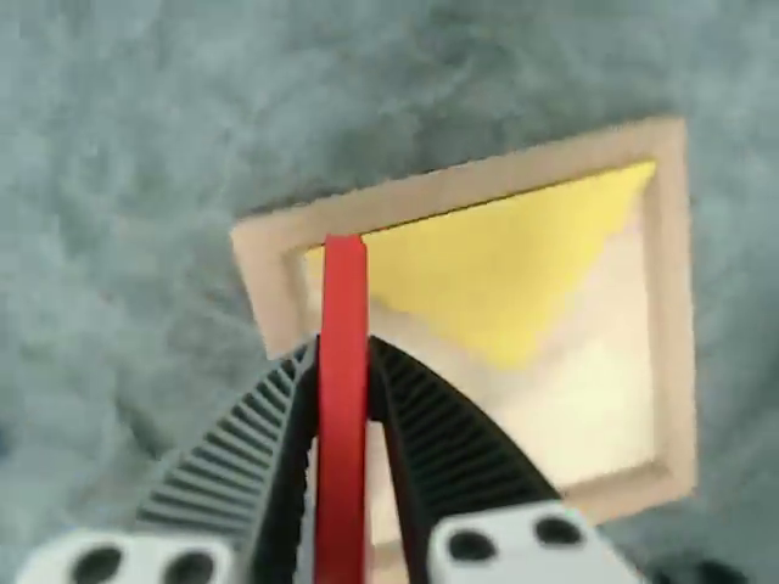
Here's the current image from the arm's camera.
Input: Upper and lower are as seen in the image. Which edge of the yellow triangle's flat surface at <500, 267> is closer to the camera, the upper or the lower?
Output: Upper
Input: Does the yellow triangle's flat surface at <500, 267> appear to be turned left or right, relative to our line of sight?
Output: Right
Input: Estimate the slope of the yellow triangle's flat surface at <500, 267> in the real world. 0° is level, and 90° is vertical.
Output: 5°
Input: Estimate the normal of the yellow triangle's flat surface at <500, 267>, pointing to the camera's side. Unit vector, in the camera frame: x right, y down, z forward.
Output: (0.13, 0.29, -0.95)
